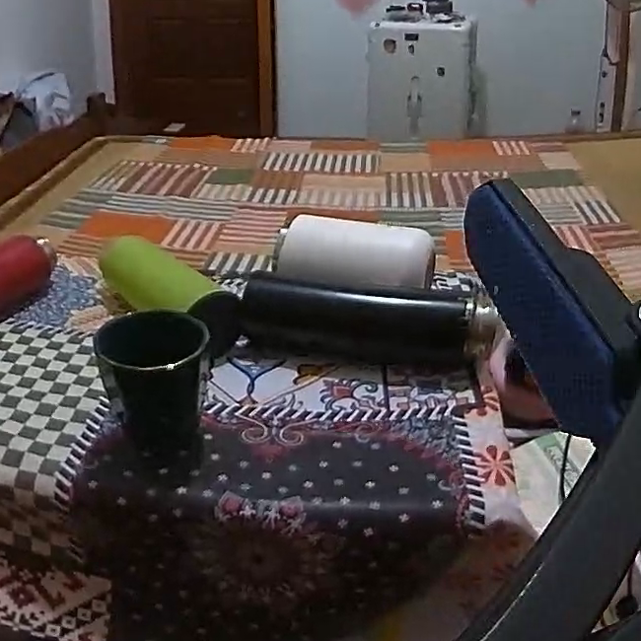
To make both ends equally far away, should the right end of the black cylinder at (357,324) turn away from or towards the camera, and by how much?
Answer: turn it 8 degrees away from the camera
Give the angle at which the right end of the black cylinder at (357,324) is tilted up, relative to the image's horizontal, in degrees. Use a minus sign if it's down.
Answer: -6
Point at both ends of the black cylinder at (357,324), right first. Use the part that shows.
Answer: (476,332) and (239,308)
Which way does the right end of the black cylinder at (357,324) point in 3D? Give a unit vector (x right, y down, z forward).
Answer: (0.97, 0.15, -0.20)
